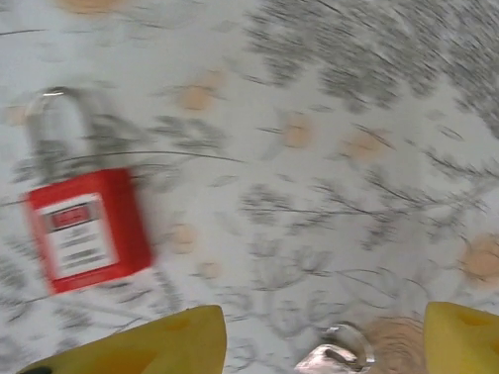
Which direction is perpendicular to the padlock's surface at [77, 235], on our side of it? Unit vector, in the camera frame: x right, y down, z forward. x=-0.29, y=0.08, z=-0.95
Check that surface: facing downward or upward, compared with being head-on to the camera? Down
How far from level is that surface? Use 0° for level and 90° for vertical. 1 degree
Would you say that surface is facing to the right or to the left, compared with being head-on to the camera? Left
